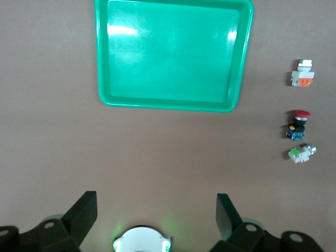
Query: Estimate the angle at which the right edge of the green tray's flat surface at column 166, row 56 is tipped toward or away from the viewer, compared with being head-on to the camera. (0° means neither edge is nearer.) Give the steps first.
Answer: Normal (right, down, forward): [0.03, 0.35, -0.94]
Result: Away from the viewer by 1 degree
